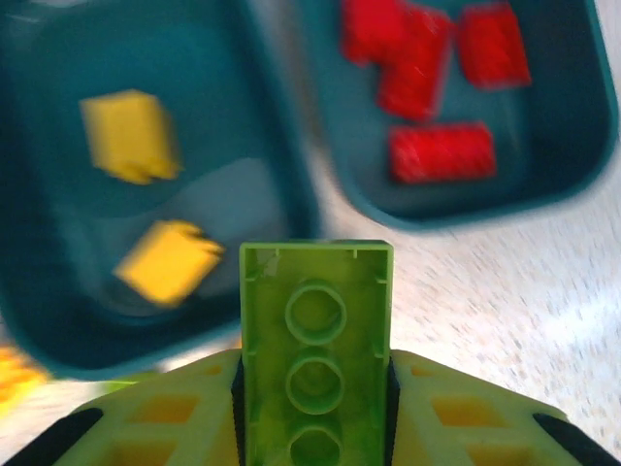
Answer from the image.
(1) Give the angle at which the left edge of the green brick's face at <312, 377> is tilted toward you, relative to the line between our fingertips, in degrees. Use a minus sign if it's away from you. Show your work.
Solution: Normal (right, down, forward): (-0.05, 0.04, -1.00)
Line between the fingertips: (1.00, 0.00, -0.02)
Result: -2
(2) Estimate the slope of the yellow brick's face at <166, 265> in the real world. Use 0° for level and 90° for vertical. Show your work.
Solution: Normal (right, down, forward): (0.08, -0.07, -0.99)
Up: (0.10, -0.05, -0.99)
Result: 1 degree.
